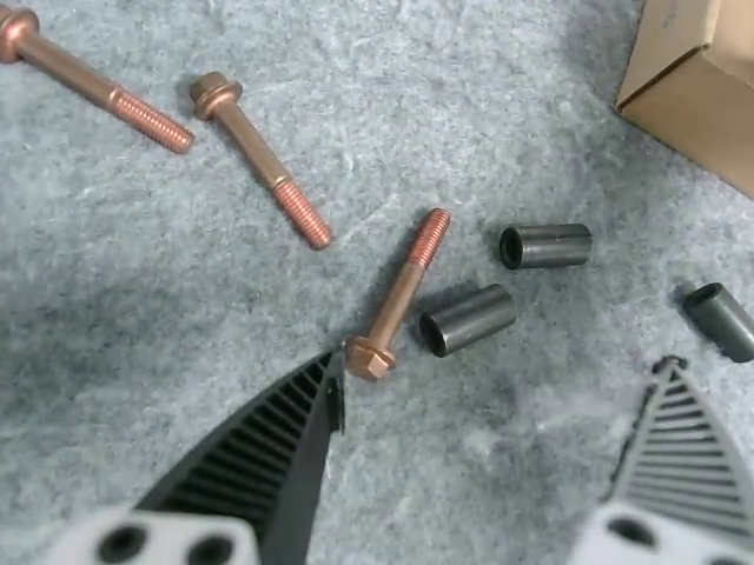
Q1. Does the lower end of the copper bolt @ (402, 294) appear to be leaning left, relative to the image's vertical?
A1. Yes

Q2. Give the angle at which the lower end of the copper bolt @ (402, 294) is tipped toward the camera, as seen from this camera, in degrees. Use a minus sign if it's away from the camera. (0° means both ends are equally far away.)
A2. 27

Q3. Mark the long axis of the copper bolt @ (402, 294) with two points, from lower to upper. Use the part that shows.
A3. (359, 377) and (444, 211)

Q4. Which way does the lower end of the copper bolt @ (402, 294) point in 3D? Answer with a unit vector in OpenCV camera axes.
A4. x=-0.43, y=0.79, z=-0.45

